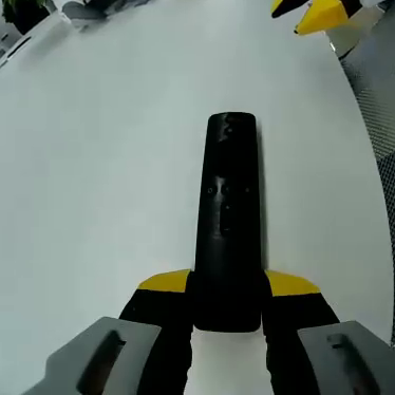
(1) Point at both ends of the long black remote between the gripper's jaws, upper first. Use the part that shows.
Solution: column 232, row 112 and column 227, row 331
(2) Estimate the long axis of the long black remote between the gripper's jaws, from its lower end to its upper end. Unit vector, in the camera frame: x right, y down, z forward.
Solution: (0.09, -0.93, 0.35)
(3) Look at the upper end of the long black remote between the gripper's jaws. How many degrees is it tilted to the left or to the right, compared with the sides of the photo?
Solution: right by 1 deg
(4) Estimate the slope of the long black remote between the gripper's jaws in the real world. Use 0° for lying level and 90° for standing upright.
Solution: 1 deg
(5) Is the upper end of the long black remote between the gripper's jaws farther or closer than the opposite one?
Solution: farther
